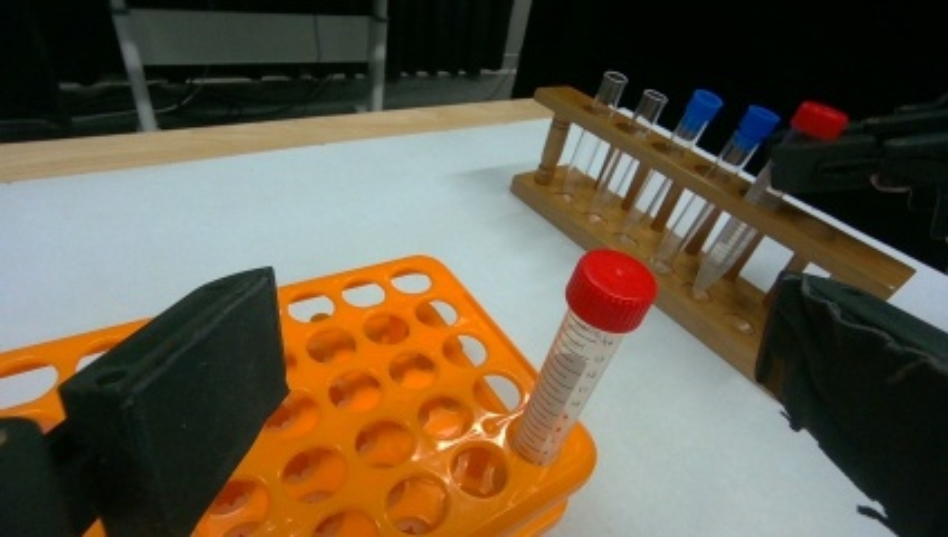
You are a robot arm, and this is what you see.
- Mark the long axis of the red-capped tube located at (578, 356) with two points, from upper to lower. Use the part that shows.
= (629, 255) and (526, 460)
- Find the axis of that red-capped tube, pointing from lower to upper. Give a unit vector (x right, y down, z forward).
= (0.20, -0.78, -0.60)
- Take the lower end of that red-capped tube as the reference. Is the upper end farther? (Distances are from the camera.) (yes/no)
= No
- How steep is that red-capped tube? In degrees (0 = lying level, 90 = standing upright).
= 88 degrees
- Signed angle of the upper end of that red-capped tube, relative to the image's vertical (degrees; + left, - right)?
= -27
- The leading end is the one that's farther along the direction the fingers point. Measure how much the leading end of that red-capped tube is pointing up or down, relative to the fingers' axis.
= 70 degrees down
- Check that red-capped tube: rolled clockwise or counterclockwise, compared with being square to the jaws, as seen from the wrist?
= Clockwise
